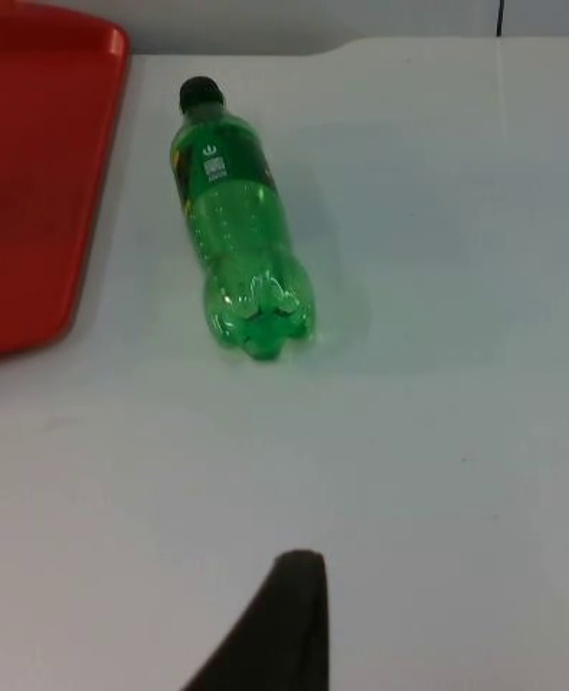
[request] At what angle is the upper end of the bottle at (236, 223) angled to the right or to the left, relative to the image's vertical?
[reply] 15° left
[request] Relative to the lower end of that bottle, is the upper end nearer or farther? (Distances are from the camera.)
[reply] farther
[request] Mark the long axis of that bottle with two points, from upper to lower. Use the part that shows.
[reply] (197, 77) and (272, 358)
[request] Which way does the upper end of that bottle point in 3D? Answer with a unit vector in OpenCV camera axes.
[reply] [-0.22, -0.81, 0.54]
